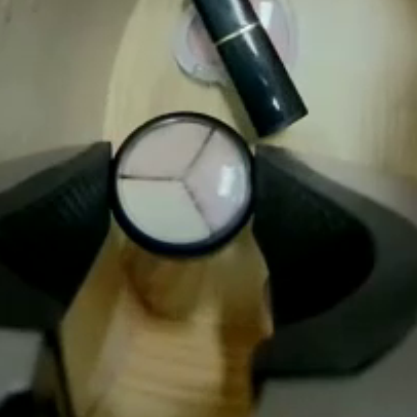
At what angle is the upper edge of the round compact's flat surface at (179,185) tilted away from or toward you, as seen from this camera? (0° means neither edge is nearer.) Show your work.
Normal (right, down, forward): [-0.01, 0.09, -1.00]
Result: 2° toward
